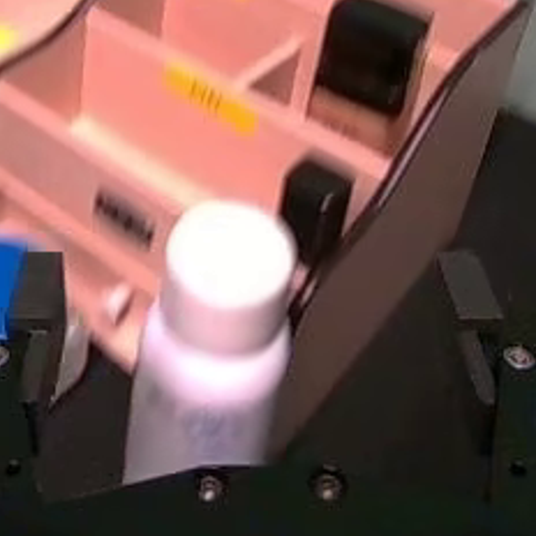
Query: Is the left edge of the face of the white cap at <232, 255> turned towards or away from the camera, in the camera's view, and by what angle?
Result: Towards by 6°.
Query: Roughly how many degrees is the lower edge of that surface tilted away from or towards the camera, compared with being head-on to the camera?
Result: Towards by 34°.
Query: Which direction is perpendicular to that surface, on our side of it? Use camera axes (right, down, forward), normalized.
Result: [0.11, -0.55, -0.83]
